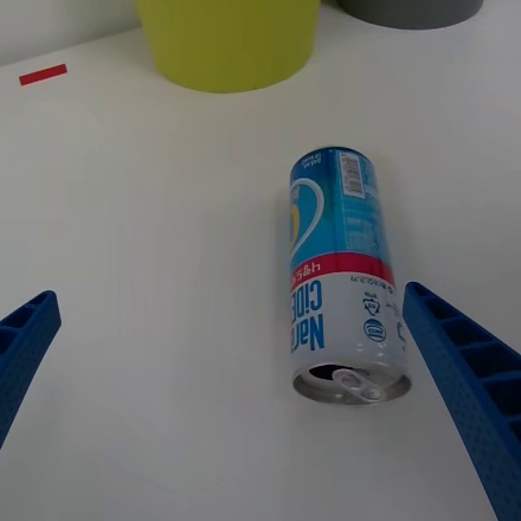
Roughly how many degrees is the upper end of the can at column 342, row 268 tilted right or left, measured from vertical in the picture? left by 6 degrees
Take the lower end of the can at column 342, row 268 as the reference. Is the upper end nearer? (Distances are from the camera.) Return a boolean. false
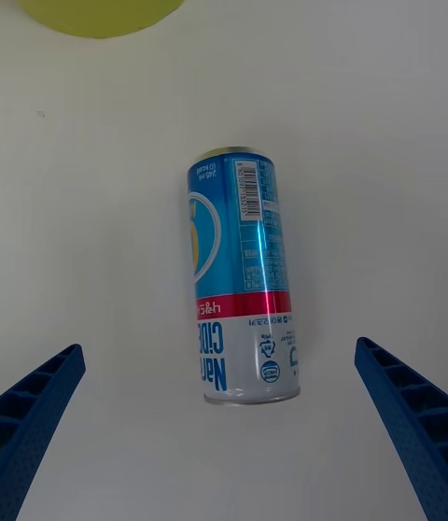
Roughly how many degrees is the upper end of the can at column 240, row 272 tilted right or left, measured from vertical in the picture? left by 6 degrees
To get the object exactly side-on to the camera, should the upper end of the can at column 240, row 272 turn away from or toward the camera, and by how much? turn it toward the camera by 7 degrees
